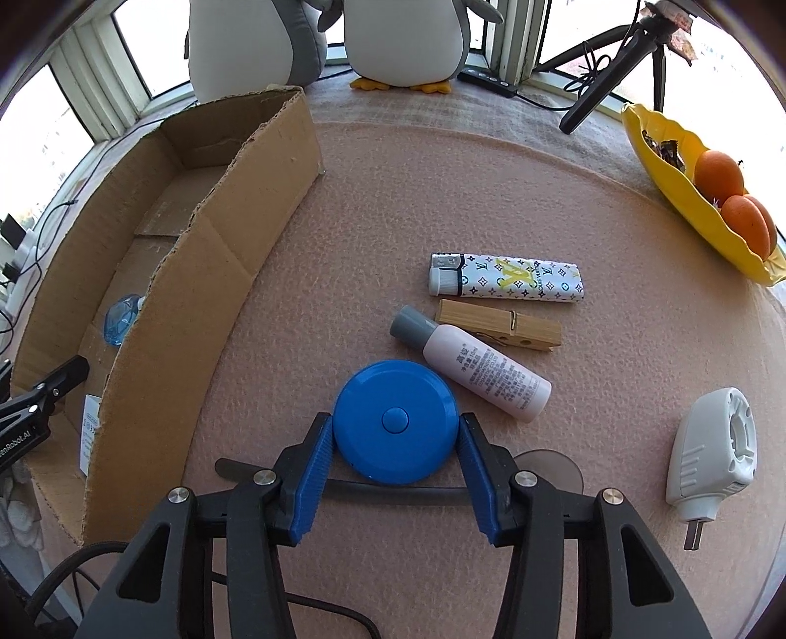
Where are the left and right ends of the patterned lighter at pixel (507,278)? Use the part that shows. (428,274) and (585,286)
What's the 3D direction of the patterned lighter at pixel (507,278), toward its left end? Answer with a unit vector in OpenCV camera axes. (-1.00, -0.03, 0.07)
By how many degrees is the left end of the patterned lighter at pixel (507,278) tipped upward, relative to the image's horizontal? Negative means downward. 4
